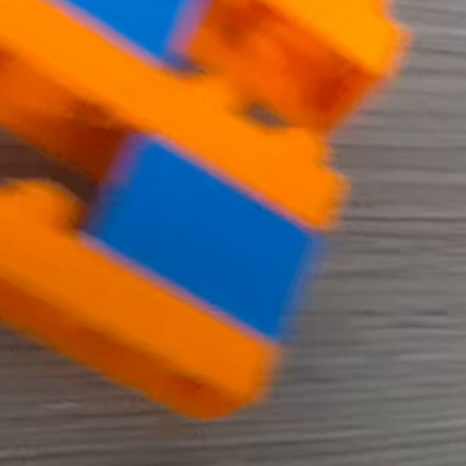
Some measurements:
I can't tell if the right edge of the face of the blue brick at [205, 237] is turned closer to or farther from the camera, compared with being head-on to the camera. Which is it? Farther
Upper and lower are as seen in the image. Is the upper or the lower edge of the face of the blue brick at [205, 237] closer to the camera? Lower
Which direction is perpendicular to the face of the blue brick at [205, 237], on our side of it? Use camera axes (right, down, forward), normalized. x=0.29, y=-0.25, z=-0.92
